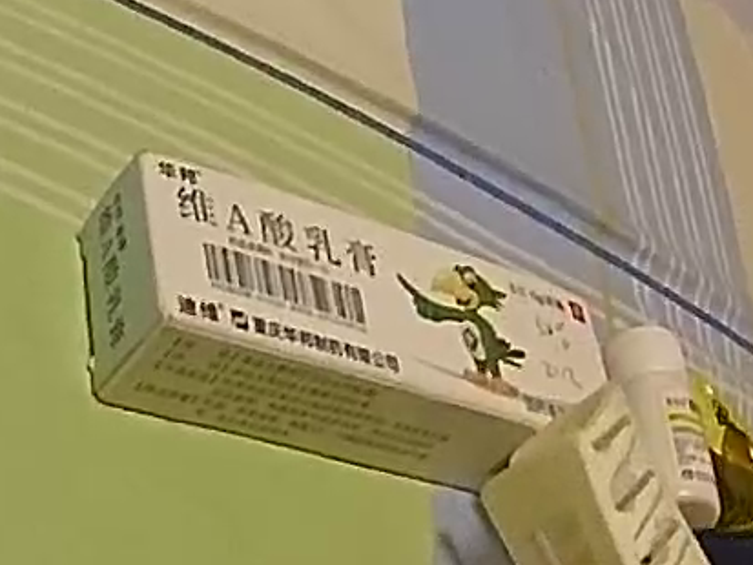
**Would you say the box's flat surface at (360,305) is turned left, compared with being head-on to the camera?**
no

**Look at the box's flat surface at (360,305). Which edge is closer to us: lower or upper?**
lower

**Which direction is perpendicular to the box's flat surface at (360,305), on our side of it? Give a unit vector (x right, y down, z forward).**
(0.60, -0.53, -0.60)

